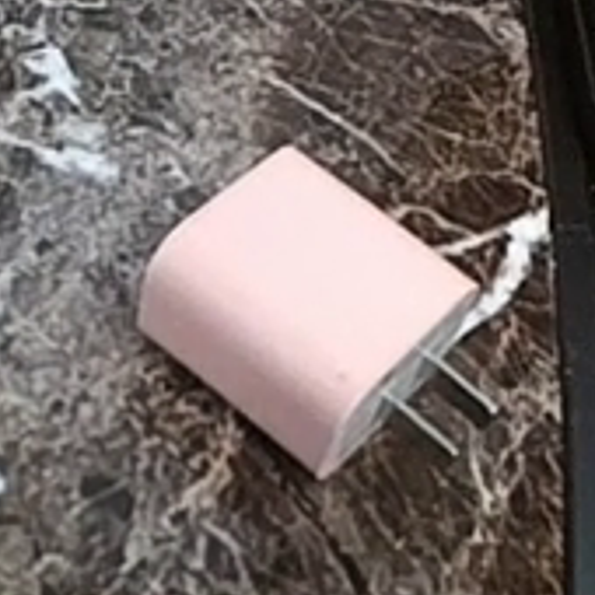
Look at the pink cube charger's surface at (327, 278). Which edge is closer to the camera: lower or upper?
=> Lower.
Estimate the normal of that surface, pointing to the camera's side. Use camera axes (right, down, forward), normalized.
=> [0.21, -0.61, -0.76]
